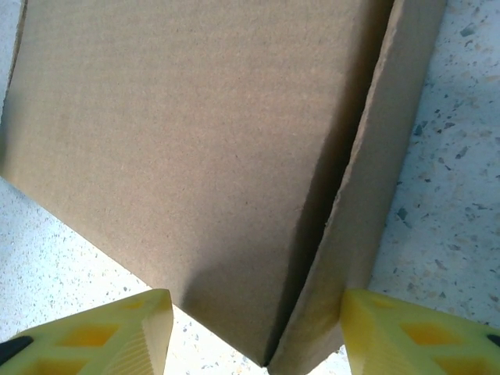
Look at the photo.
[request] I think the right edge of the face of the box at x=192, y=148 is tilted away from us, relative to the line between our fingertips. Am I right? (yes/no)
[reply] no
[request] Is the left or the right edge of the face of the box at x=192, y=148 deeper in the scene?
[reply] left
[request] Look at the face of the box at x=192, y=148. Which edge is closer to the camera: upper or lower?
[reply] lower
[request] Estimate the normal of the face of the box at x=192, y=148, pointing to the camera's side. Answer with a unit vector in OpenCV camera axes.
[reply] (-0.60, -0.10, -0.80)
